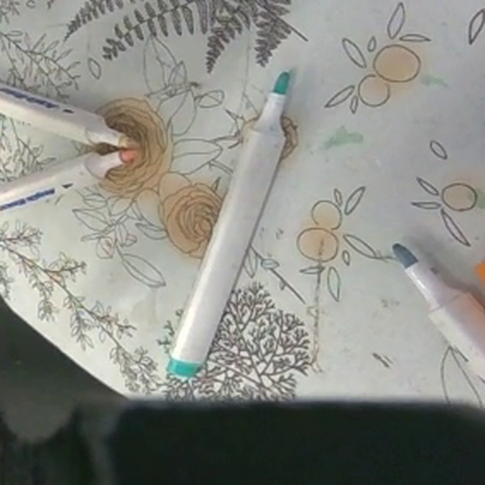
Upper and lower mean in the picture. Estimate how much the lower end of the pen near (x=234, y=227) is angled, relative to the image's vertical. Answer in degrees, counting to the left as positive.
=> 19
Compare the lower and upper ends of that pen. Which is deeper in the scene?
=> Lower.
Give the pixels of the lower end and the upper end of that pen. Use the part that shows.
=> (x=181, y=378) and (x=288, y=73)
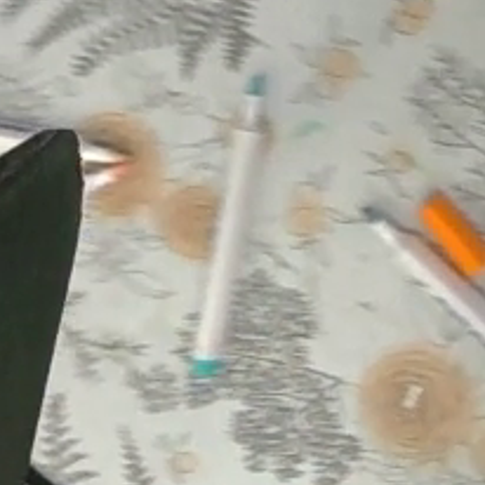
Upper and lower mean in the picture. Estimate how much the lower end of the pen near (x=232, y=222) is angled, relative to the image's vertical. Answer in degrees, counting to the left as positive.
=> 11
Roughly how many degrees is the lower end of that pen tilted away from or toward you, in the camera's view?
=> Away by 6 deg.
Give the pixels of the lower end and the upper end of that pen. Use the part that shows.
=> (x=202, y=378) and (x=260, y=74)
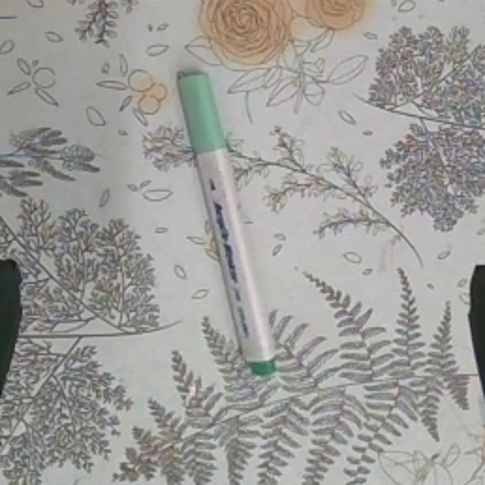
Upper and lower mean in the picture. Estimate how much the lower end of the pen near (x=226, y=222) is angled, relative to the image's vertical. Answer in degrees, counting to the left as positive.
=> -14
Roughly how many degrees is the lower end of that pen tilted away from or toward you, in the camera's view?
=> Away by 7 deg.
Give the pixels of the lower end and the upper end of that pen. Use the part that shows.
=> (x=264, y=376) and (x=190, y=70)
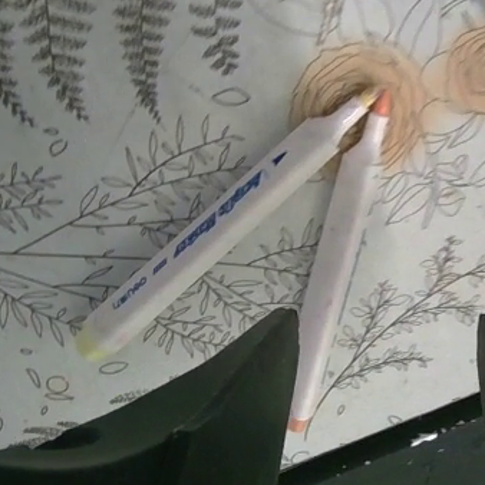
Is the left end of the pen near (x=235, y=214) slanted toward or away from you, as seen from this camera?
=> Away.
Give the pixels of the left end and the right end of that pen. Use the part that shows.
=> (x=81, y=353) and (x=376, y=87)
